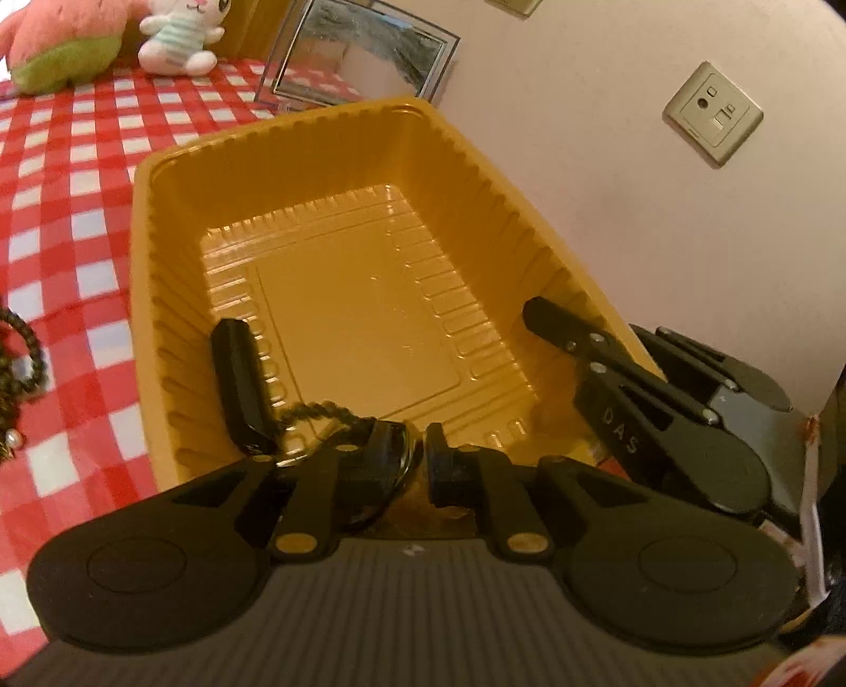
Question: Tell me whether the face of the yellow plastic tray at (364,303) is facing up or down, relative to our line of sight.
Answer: Up.

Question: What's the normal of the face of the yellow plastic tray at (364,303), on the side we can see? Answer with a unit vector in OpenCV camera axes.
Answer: x=0.22, y=-0.46, z=-0.86

